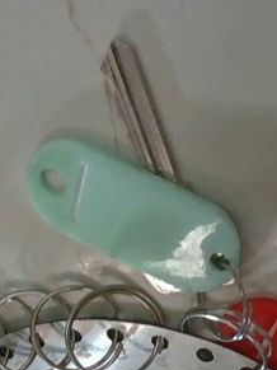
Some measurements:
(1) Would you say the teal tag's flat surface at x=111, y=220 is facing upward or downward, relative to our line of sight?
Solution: down
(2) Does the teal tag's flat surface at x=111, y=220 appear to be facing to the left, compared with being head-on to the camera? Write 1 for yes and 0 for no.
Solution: 1
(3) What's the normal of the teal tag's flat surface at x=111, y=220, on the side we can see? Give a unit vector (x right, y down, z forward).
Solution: (-0.36, 0.35, -0.87)
